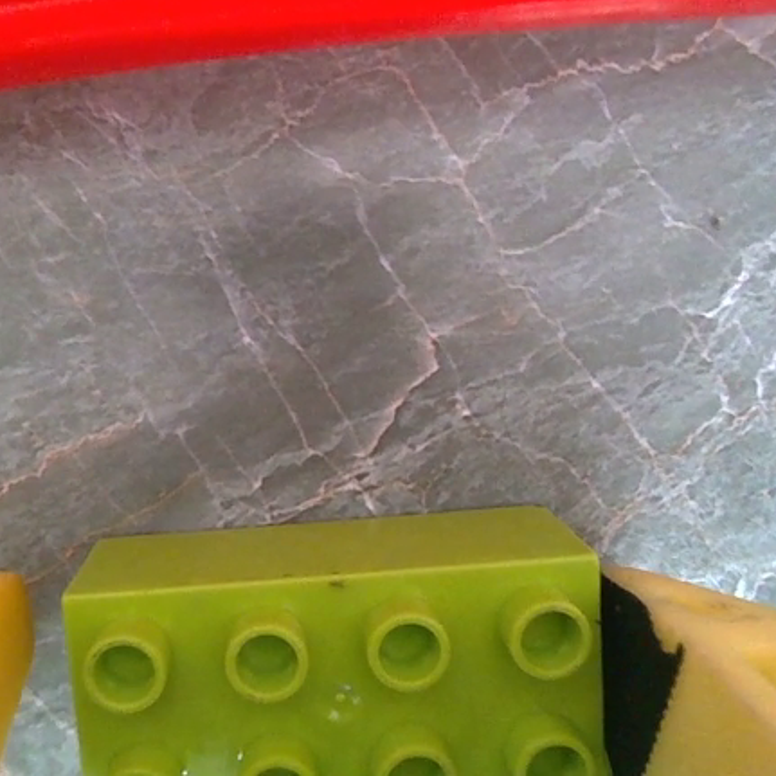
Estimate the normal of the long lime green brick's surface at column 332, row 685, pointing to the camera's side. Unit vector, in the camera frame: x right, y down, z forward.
x=0.15, y=0.07, z=-0.99
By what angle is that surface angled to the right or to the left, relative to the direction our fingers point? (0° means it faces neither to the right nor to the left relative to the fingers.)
right by 2 degrees
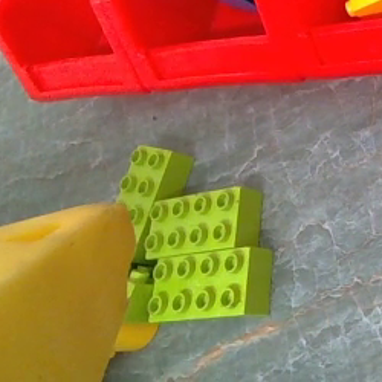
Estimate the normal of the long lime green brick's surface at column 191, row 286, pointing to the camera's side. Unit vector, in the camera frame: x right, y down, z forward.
x=-0.70, y=-0.22, z=-0.68
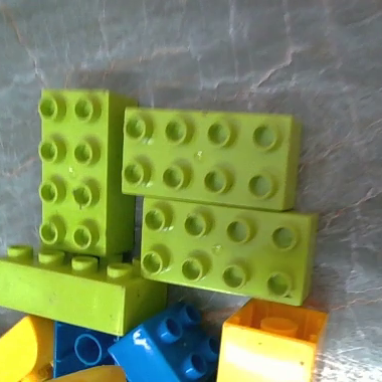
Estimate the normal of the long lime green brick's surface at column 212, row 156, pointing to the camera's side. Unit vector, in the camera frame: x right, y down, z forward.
x=-0.45, y=0.03, z=-0.89
